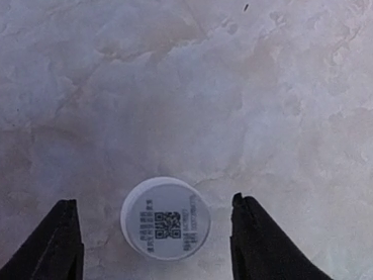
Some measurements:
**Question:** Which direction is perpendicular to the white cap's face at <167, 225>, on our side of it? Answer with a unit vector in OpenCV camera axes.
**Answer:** (0.08, -0.08, -0.99)

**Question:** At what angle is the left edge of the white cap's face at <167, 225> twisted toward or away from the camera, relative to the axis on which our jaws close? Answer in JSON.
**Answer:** {"direction": "none", "degrees": 0}

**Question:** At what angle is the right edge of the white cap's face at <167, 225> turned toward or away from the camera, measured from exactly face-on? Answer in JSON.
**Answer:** {"direction": "away", "degrees": 2}

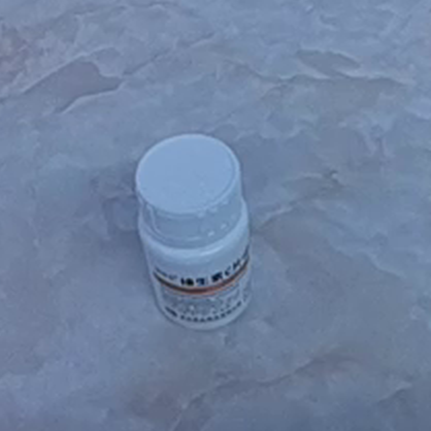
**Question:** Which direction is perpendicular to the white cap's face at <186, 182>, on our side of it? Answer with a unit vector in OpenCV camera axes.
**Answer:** (-0.10, -0.56, -0.82)

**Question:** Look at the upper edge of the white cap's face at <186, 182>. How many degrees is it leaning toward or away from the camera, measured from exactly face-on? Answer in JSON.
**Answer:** {"direction": "away", "degrees": 37}

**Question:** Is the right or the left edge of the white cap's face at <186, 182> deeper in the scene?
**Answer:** the left edge

